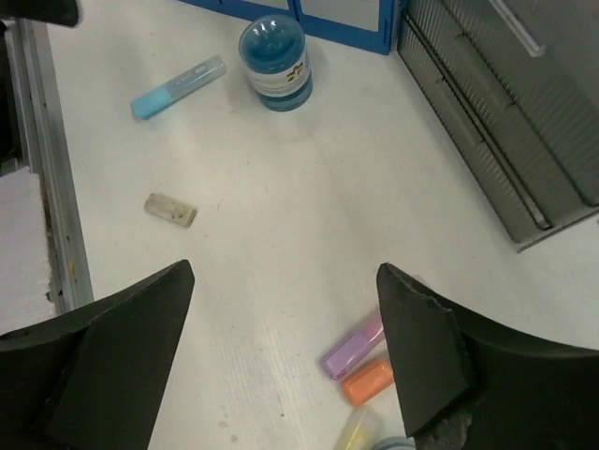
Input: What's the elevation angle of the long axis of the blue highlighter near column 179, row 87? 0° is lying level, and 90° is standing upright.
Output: 3 degrees.
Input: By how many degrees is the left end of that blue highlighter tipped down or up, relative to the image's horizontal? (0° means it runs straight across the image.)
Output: Down by 30 degrees.
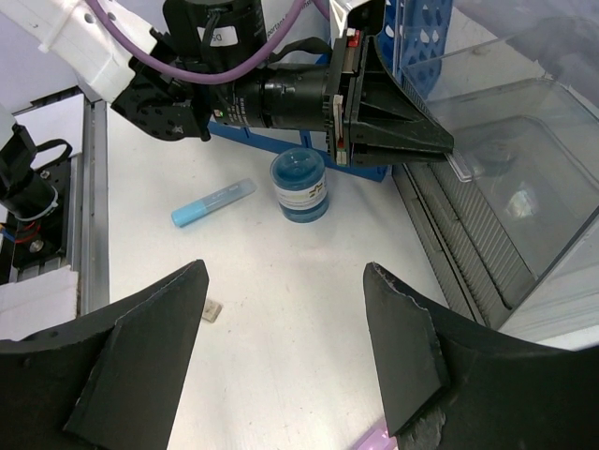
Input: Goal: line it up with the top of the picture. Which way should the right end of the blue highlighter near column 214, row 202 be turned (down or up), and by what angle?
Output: Turn it down by 25 degrees.
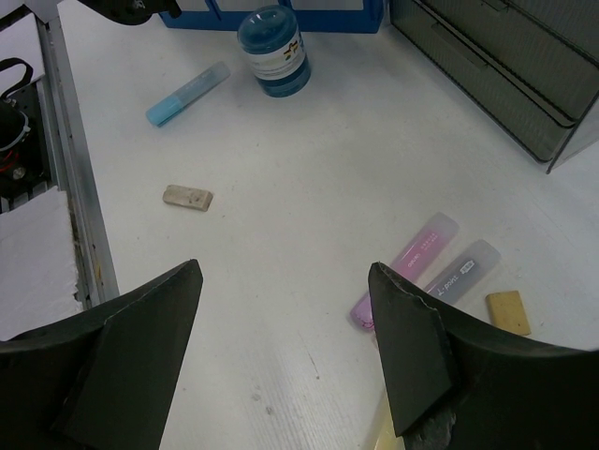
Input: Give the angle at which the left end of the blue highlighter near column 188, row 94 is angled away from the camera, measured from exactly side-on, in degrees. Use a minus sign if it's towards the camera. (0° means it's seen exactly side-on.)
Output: -4
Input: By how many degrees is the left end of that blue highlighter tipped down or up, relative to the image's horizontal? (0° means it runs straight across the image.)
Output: Down by 35 degrees.
